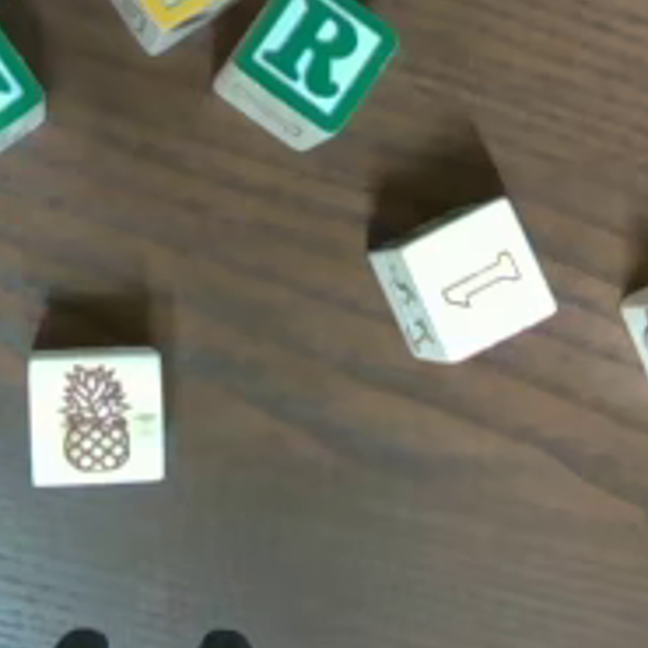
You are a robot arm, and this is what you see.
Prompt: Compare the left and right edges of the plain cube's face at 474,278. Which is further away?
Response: right

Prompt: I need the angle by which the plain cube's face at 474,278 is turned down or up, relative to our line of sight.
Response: 0 degrees

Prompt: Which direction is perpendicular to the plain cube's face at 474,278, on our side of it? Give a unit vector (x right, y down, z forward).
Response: (0.22, 0.03, -0.98)

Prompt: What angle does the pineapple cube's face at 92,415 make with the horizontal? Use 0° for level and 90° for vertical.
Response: 2 degrees

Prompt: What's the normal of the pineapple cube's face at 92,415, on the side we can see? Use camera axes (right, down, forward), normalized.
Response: (0.23, 0.04, -0.97)

